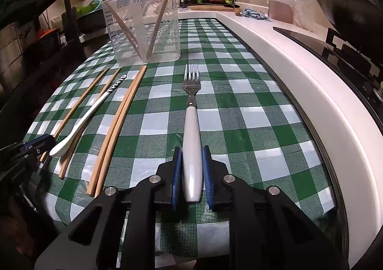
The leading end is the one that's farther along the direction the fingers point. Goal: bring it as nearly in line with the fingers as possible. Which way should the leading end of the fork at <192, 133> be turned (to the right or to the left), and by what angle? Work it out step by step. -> Ends: upper <191, 64>; lower <192, 202>
Axis, lower to upper (right, down, forward): [0.00, -0.77, 0.64]
Fingers: [0.00, -0.38, 0.93]
Result: 0 deg.
